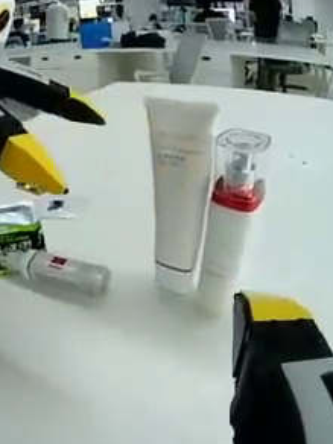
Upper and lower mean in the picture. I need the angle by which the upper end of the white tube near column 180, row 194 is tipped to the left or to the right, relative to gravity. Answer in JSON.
{"direction": "none", "degrees": 0}

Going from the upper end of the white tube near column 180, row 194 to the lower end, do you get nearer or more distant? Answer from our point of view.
more distant

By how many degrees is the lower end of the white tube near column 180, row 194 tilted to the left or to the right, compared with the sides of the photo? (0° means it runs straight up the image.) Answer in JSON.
{"direction": "left", "degrees": 3}

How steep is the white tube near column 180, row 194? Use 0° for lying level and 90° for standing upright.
86 degrees

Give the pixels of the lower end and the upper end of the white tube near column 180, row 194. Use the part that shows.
column 171, row 291 and column 182, row 97

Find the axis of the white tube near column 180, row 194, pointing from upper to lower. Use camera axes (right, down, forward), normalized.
[-0.04, 0.85, 0.53]

